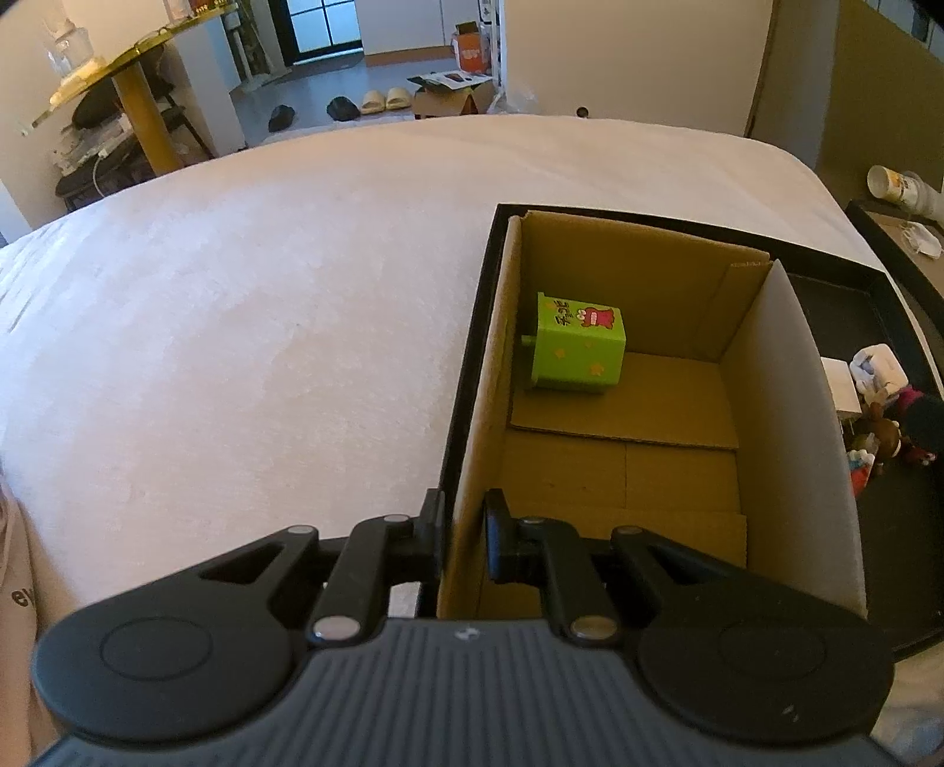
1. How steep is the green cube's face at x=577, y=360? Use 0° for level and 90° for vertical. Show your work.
Normal (right, down, forward): (-0.10, 0.47, -0.88)
Up: (-0.06, -0.55, -0.83)
Result: 62 deg
